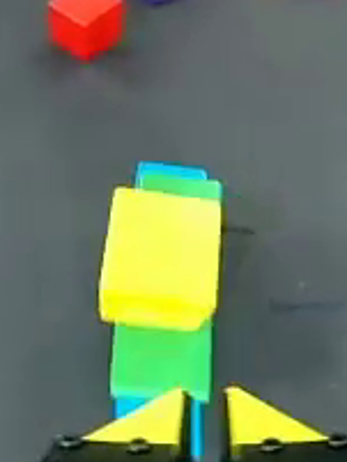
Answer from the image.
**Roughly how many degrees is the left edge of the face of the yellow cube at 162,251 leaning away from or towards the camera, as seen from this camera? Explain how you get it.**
Normal (right, down, forward): x=0.11, y=-0.39, z=-0.91
Result: 5° towards.

